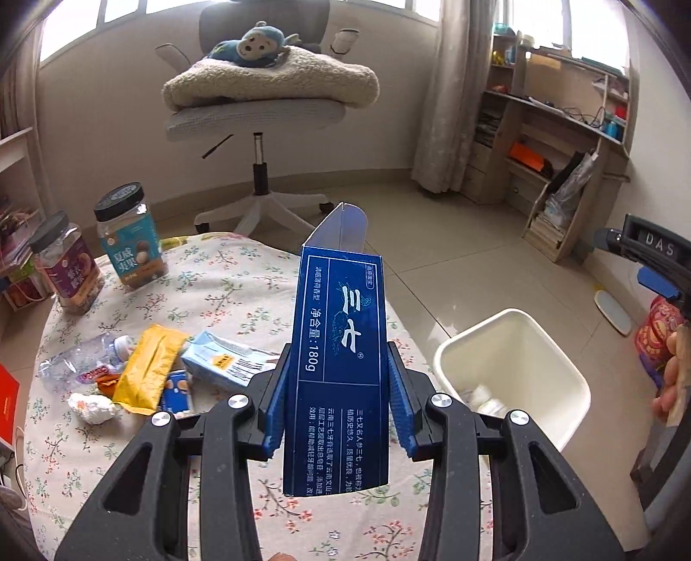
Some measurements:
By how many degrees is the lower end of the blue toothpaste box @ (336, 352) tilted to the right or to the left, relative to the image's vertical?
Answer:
to the right by 1°
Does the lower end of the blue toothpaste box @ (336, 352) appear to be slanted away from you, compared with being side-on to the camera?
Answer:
no
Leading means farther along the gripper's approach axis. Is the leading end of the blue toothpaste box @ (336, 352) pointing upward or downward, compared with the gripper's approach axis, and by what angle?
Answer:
upward by 45°
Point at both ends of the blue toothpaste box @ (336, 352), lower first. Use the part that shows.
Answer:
(339, 498) and (334, 203)
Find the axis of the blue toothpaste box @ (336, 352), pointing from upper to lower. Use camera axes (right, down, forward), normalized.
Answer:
[0.03, 0.86, -0.51]
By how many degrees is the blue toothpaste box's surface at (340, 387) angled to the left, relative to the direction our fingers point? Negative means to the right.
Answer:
-15
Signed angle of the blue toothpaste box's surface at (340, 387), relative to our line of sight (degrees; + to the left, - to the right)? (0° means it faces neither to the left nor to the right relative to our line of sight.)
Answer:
-12
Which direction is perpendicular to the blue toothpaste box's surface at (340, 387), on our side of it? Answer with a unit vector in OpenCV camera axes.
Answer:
[0.22, -0.47, -0.86]
